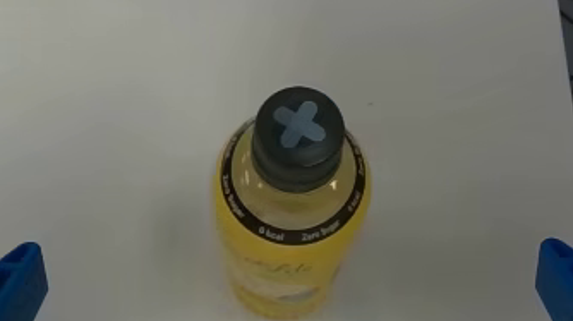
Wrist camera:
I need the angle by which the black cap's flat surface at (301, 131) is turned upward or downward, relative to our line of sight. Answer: 21° up.
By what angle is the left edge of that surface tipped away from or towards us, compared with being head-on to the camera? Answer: 3° towards.
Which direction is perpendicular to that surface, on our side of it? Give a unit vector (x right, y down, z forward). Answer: [0.02, -0.32, -0.95]
